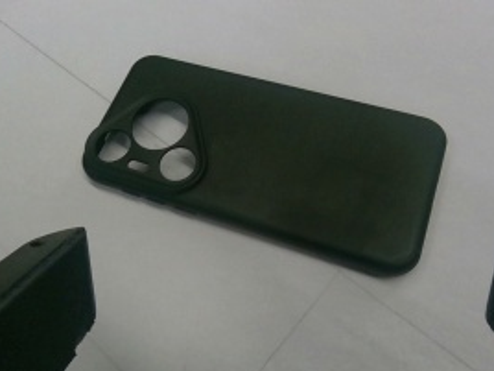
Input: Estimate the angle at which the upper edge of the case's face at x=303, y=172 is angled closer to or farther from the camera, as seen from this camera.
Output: 27 deg farther.
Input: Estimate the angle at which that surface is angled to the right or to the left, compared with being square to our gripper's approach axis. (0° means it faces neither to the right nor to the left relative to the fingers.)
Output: 7 deg left.
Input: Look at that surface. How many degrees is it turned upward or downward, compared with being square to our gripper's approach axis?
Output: 38 deg up.
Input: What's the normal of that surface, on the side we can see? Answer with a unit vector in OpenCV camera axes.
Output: [-0.10, -0.42, -0.90]
